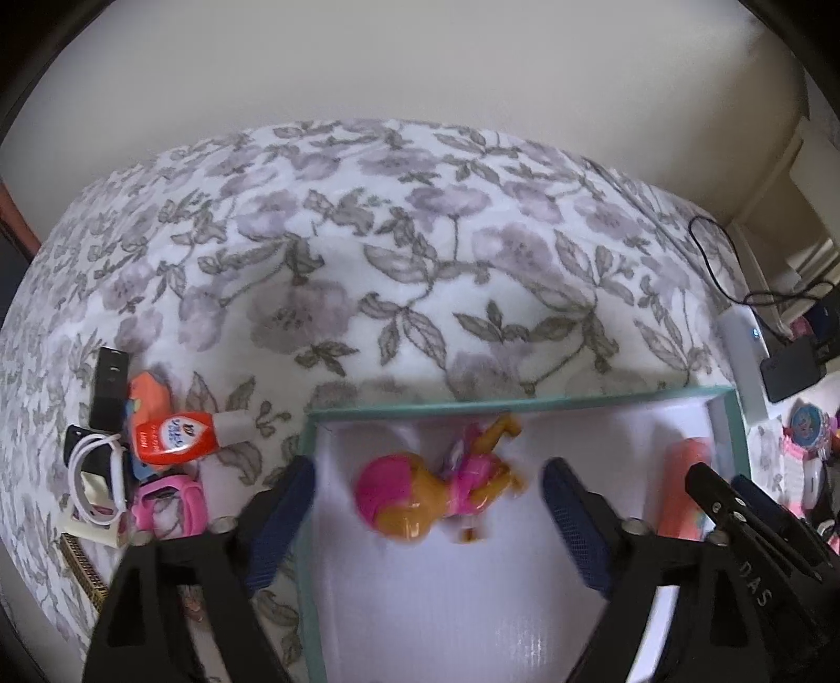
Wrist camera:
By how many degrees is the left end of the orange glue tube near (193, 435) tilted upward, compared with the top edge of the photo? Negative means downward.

-14

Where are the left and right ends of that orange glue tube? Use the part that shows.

(135, 449) and (253, 421)

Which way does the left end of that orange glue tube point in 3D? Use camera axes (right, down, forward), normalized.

(-0.80, 0.14, -0.58)

